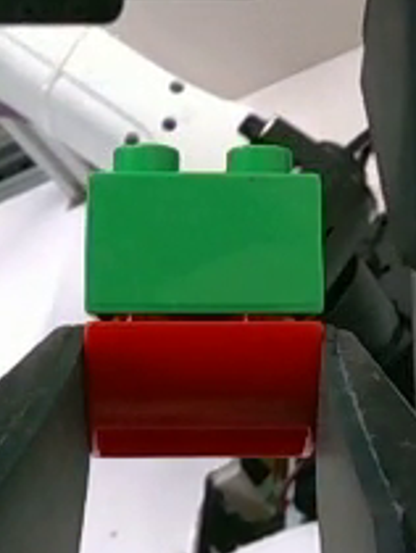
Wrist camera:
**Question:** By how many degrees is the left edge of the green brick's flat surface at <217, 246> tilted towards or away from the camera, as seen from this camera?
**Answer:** 2° towards

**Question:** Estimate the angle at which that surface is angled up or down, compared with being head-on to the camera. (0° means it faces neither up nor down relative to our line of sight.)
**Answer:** 2° up

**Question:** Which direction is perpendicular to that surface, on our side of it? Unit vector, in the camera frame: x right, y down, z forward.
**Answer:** (0.03, 0.00, -1.00)

